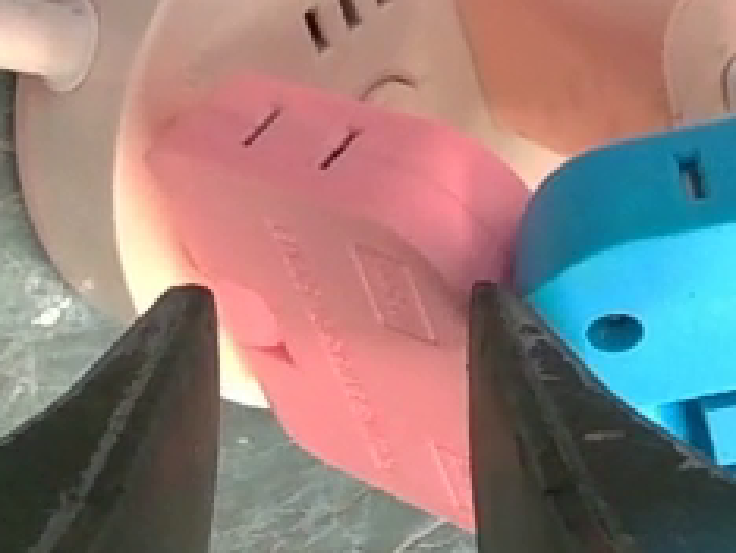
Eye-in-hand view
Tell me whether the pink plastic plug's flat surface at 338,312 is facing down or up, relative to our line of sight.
down
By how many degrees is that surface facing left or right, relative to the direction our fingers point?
left by 39°
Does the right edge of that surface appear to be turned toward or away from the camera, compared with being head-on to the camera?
toward
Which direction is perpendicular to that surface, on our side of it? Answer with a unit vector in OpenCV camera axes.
x=-0.62, y=0.59, z=-0.52
